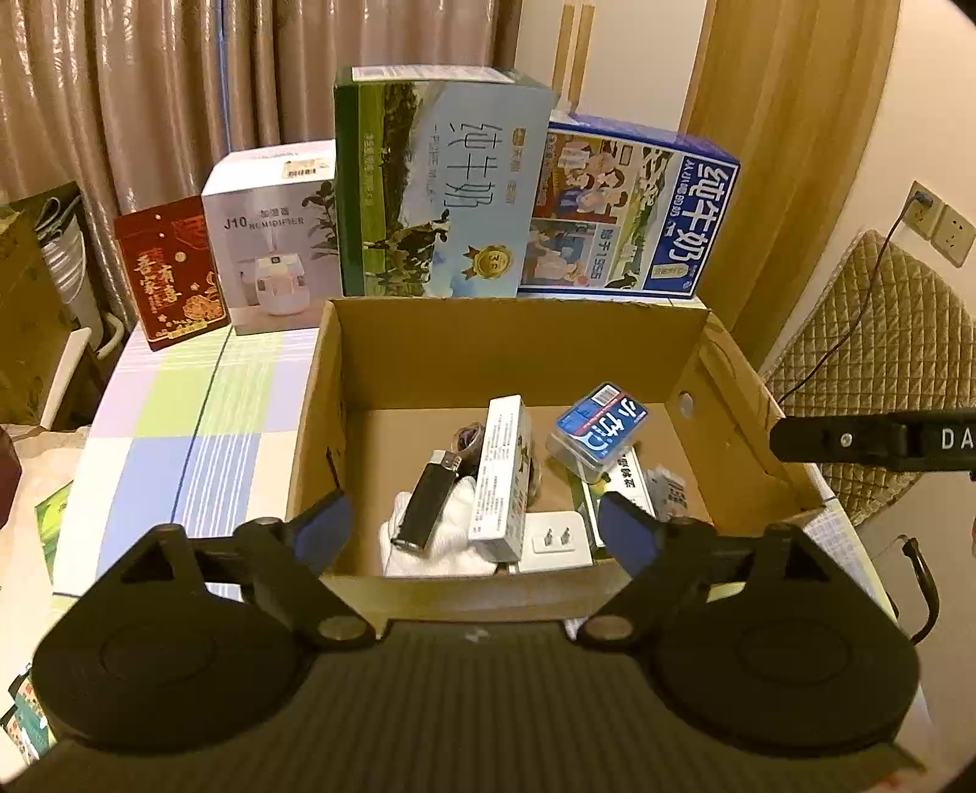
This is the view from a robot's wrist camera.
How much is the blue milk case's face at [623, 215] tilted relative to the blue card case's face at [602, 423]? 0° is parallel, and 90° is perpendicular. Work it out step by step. Normal (right, down, forward): (0.14, 0.73, -0.67)
Other normal: (0.10, -0.67, -0.73)
Result: 89°.
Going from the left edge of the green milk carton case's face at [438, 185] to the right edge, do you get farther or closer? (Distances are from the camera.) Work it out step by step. Normal (right, down, forward): (0.26, 0.75, -0.61)
Result: Farther.
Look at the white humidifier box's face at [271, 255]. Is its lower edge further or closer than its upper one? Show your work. Normal (right, down, forward): (0.25, 0.74, -0.63)
Result: Further.
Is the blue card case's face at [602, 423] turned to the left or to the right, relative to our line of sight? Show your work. Normal (right, down, forward): (0.10, -0.67, -0.73)
Result: To the right.
